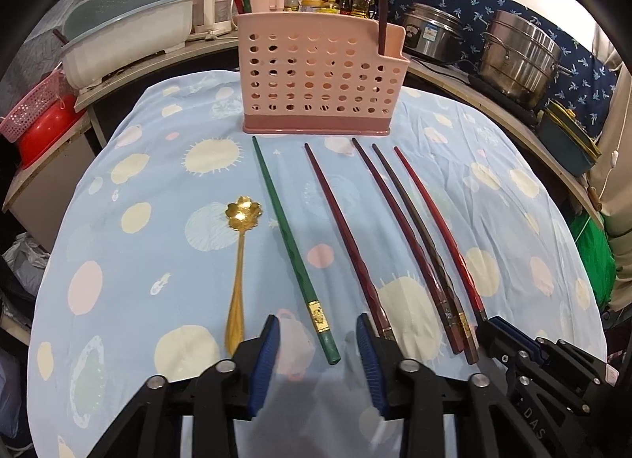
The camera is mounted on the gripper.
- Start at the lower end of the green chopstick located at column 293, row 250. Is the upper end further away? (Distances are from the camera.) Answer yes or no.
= Yes
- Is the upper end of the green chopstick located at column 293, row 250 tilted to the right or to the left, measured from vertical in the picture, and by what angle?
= 20° to the left
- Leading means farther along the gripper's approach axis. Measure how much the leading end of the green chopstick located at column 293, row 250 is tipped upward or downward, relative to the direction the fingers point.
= 44° upward
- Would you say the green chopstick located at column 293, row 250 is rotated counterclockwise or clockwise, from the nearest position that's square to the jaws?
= Counterclockwise
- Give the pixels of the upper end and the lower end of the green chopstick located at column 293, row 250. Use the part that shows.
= column 253, row 136 and column 336, row 363
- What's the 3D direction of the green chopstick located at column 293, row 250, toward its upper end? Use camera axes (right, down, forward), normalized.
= x=-0.34, y=-0.75, z=0.57
